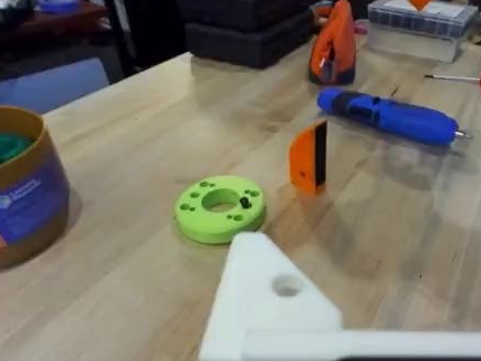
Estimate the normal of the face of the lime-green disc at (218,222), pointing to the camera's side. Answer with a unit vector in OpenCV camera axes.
(-0.11, -0.79, -0.60)

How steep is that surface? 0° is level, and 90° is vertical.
1°

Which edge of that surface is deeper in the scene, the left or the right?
the left edge

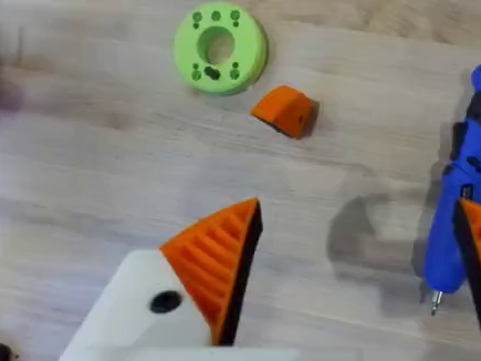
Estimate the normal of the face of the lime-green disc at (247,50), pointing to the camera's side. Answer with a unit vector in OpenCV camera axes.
(-0.37, -0.05, -0.93)

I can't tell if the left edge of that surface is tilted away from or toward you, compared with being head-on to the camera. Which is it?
away from me

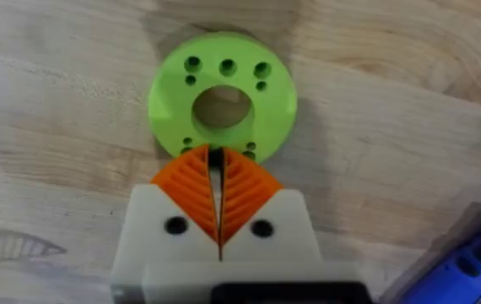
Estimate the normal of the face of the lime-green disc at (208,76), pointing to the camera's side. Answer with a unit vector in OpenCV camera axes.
(0.10, 0.52, -0.85)

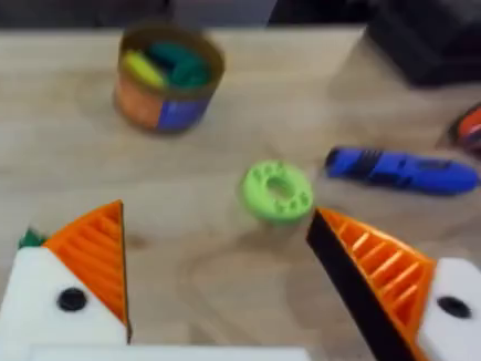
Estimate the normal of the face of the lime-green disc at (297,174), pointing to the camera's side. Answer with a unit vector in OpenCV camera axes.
(0.33, -0.58, -0.74)

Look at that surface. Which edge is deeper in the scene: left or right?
the right edge

